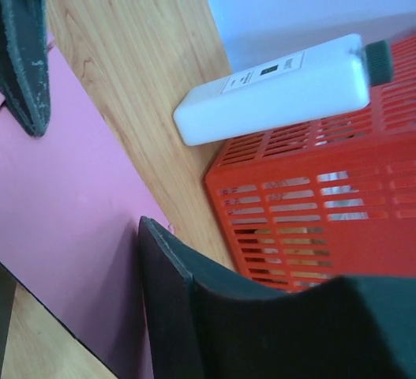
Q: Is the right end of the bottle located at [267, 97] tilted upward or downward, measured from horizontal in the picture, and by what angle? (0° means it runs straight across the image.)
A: 17° up.
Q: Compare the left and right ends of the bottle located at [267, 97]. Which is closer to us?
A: Right.
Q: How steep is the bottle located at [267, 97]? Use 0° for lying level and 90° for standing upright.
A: 88°.
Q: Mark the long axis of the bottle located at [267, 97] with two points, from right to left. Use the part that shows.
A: [391, 59] and [175, 125]
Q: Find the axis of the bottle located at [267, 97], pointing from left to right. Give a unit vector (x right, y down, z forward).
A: x=0.91, y=-0.15, z=-0.37
